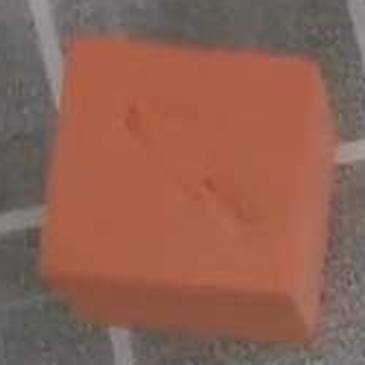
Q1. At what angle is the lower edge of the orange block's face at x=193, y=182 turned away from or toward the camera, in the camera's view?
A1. toward by 16°

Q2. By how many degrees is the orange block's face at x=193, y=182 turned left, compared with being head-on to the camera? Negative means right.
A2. 4

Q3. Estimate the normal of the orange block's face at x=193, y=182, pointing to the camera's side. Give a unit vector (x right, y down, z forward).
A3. x=-0.07, y=-0.28, z=-0.96

